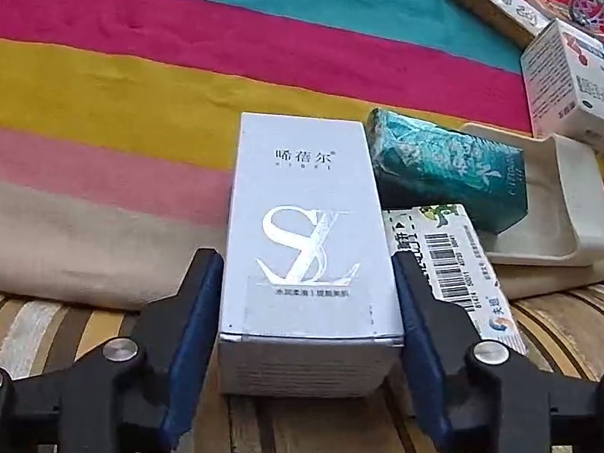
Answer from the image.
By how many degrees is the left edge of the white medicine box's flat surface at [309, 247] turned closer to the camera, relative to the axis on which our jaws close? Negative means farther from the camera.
5
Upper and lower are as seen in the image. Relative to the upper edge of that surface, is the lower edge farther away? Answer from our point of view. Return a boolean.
False
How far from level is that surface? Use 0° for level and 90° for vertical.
23°.
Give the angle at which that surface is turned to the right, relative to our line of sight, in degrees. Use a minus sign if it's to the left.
8
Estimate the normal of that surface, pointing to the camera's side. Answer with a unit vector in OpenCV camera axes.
(0.09, -0.66, -0.75)
